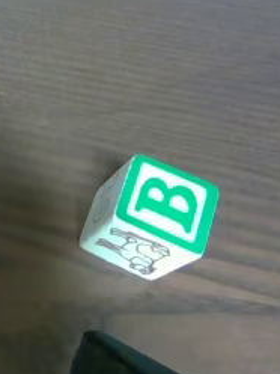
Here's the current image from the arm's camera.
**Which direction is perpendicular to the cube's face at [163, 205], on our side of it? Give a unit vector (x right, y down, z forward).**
[0.45, -0.41, -0.79]

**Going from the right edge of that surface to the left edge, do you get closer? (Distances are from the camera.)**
Yes.

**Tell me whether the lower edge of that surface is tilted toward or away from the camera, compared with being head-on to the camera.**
Toward the camera.

